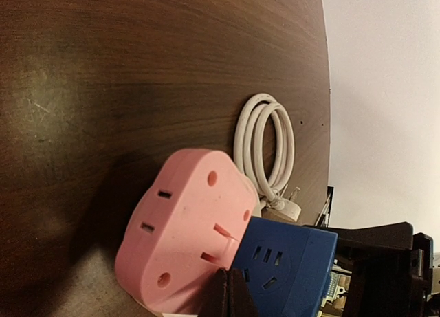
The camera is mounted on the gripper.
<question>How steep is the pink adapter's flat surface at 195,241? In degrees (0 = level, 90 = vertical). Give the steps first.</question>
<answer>Normal (right, down, forward): (0.80, 0.08, -0.60)
Up: (0.81, 0.09, -0.58)
Result: 2 degrees</answer>
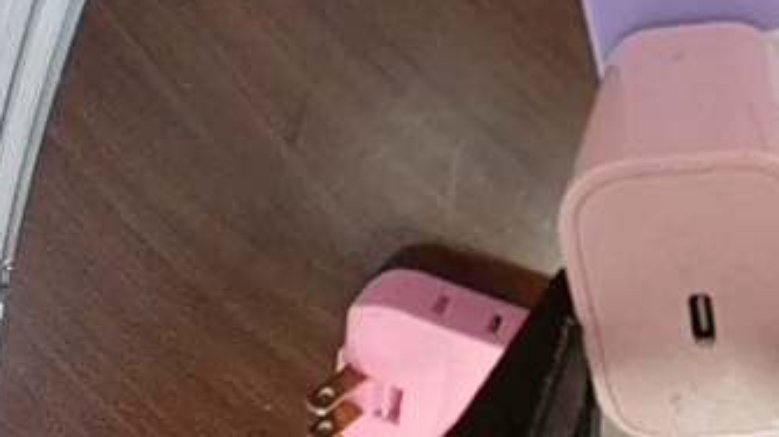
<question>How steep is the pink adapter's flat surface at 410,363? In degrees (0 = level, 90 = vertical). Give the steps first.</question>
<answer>Normal (right, down, forward): (-0.41, 0.49, -0.77)
Up: (-0.40, 0.50, -0.77)
Result: 1 degree</answer>
